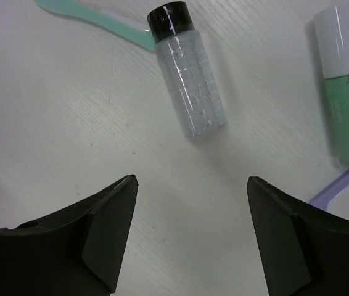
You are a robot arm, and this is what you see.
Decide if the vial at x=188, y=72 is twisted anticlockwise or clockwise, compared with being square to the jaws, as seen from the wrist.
anticlockwise
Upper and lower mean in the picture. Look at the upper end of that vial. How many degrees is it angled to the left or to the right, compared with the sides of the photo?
left by 17°
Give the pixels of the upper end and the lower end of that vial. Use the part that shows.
x=167, y=3 and x=206, y=133
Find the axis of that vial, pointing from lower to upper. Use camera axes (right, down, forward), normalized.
x=-0.32, y=-0.89, z=-0.33
